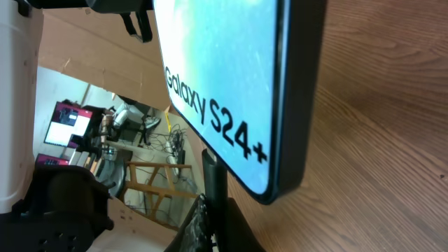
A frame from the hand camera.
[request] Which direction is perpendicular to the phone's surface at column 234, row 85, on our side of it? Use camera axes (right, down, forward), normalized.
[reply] [-0.88, 0.23, -0.43]
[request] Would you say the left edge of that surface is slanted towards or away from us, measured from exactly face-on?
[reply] Away from us
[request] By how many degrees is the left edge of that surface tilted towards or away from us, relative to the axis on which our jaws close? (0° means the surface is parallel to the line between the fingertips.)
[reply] Away from us by 61 degrees
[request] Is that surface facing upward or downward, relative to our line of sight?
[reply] Downward
